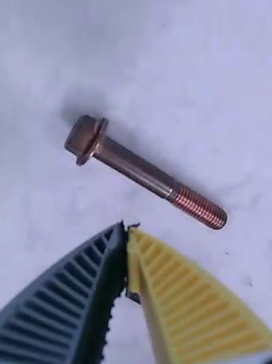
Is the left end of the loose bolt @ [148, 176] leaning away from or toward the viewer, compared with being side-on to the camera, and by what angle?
19 deg toward

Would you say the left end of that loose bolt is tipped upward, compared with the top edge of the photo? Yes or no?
yes

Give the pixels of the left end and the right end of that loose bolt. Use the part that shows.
[71, 129] and [226, 223]

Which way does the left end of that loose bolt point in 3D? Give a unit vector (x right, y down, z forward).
x=-0.82, y=-0.48, z=-0.30

